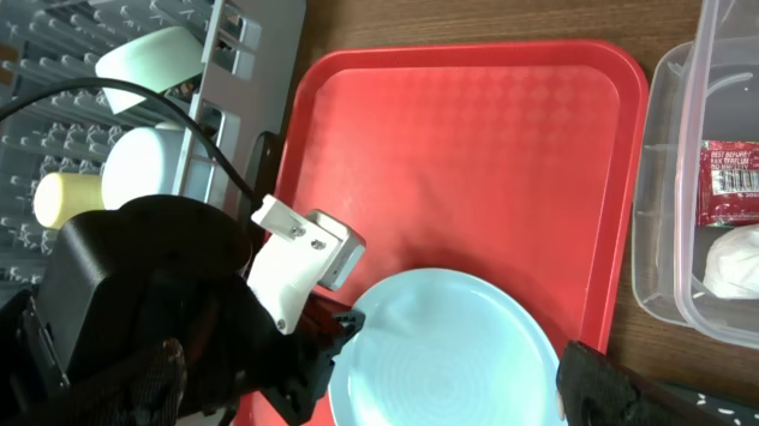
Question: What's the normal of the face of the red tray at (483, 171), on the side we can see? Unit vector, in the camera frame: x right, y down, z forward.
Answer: (-0.40, -0.14, -0.90)

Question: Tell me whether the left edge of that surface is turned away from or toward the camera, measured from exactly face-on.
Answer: Away from the camera.

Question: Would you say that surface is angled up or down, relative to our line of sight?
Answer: Up.

